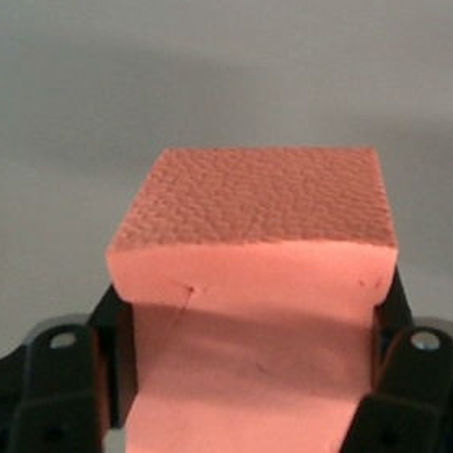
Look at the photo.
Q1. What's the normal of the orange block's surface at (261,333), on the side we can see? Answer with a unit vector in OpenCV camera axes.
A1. x=-0.08, y=0.47, z=-0.88

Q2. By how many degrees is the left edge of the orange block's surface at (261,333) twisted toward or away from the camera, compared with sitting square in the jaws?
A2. 2 degrees toward

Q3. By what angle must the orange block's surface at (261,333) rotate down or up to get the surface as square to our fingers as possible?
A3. turn it 9 degrees up

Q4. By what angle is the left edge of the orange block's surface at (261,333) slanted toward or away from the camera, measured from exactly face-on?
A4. 2 degrees away

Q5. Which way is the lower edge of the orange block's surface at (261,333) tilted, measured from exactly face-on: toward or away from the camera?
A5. away

